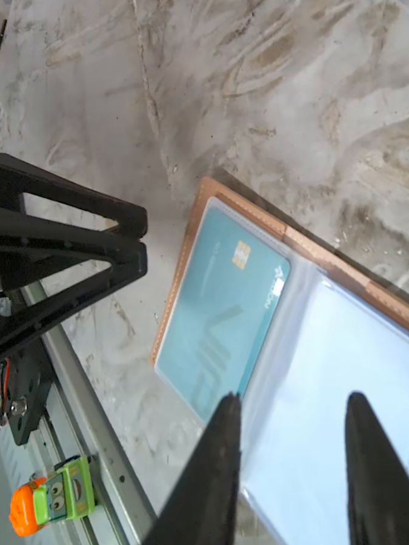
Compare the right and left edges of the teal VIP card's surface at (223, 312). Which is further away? the left edge
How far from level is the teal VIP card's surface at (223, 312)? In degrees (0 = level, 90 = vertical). 3°
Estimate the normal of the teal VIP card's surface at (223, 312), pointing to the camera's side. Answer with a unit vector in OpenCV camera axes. [-0.74, 0.05, -0.67]
